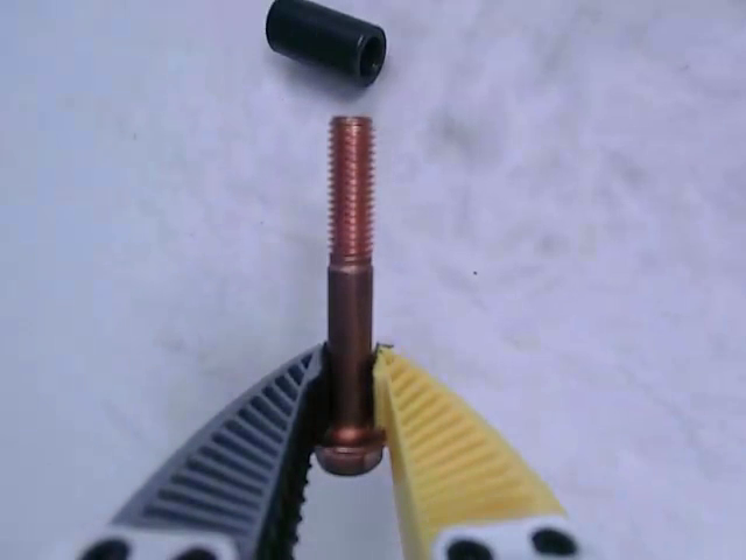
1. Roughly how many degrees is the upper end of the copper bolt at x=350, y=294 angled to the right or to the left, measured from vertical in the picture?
0°.
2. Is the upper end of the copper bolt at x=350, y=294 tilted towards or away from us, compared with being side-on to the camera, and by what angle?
Towards us by 13°.
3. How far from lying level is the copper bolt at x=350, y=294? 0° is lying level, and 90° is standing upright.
7°.
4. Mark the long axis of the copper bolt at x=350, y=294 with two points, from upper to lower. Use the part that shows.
x=350, y=116 and x=350, y=475
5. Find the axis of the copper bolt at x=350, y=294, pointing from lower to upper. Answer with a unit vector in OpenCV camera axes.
x=0.01, y=-0.99, z=-0.17
